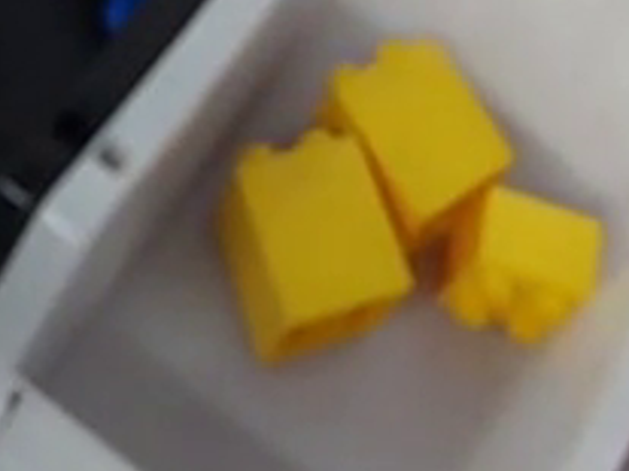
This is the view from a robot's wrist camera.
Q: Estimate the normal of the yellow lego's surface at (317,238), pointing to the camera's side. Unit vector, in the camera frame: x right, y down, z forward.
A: [0.21, -0.32, -0.93]
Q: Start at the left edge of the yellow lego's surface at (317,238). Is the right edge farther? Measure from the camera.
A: Yes
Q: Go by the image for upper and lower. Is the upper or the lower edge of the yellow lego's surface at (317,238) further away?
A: Upper
